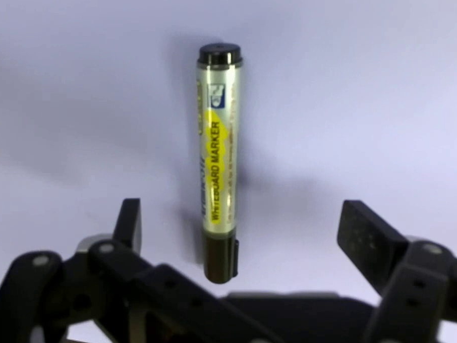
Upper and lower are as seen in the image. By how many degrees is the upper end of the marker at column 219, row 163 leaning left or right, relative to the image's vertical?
0 deg
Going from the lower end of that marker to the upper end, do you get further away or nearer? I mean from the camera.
nearer
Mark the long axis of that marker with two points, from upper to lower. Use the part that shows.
column 218, row 43 and column 220, row 283
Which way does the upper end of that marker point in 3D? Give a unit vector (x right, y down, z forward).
[0.01, -0.86, -0.51]
